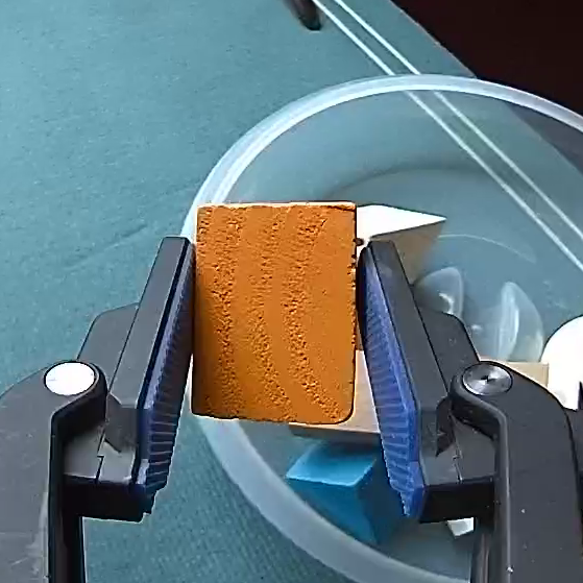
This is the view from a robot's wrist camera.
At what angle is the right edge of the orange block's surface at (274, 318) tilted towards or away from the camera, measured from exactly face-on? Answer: Towards the camera by 4 deg
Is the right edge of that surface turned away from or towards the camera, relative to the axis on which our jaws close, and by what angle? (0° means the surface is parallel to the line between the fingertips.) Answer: Towards the camera by 5 deg
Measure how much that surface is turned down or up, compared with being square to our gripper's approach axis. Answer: Up by 30 deg
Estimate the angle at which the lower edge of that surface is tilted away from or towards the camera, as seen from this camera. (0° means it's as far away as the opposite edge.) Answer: Away from the camera by 6 deg
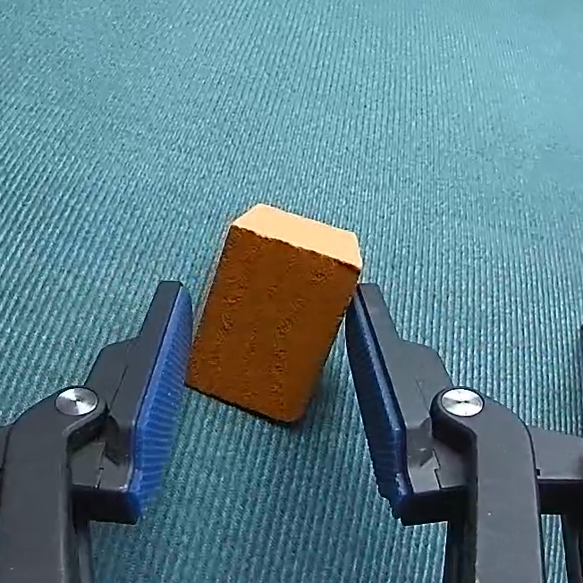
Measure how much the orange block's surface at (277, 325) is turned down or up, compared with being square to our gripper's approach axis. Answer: Up by 13 deg
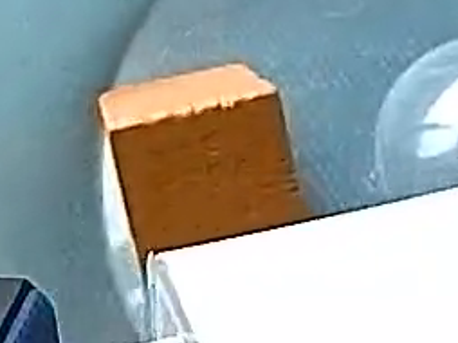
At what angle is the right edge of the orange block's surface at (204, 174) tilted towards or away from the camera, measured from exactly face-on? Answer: Away from the camera by 6 deg
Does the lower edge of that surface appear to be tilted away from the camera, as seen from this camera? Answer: Yes
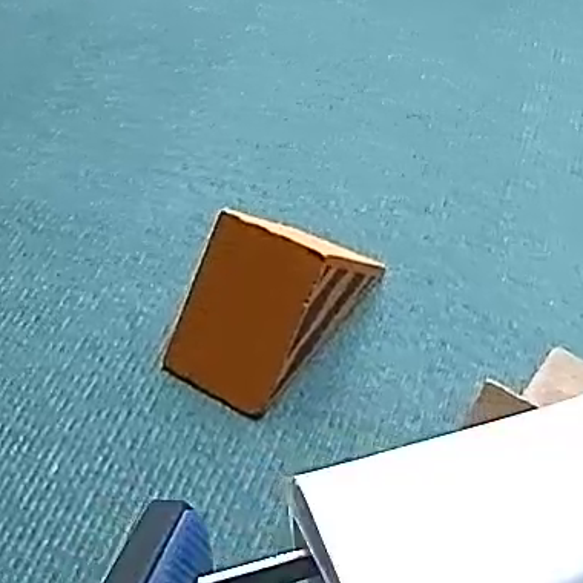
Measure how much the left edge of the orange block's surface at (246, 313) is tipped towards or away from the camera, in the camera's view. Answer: Away from the camera by 25 deg
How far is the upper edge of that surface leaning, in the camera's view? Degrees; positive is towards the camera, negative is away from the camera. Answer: -3
